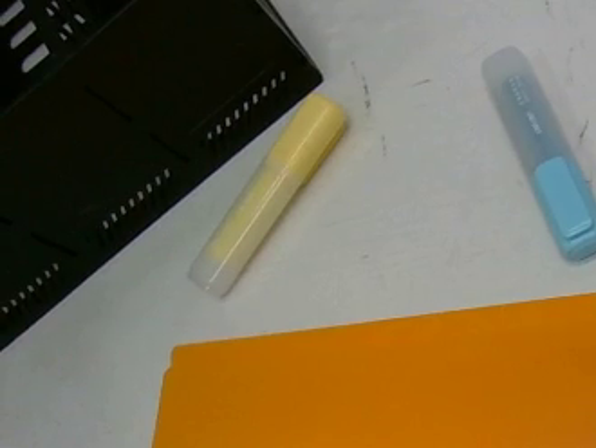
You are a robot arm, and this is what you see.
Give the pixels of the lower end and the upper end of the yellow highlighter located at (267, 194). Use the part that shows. (202, 286) and (334, 102)
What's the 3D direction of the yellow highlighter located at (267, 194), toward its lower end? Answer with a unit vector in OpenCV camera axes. [-0.59, 0.81, 0.03]
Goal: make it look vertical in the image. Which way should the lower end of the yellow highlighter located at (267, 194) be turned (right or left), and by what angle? turn it 36° right
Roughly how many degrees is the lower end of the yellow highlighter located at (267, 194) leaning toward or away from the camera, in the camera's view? 1° away from the camera
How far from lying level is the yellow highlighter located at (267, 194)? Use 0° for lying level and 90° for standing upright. 5°
